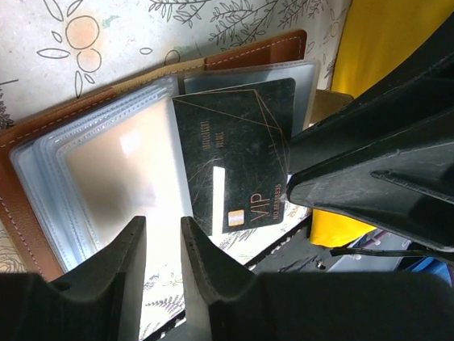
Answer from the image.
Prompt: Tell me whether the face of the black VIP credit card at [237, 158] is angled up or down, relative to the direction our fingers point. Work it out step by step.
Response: Normal (right, down, forward): [0.33, 0.52, -0.79]
Fingers: [-0.10, -0.76, 0.64]
Result: up

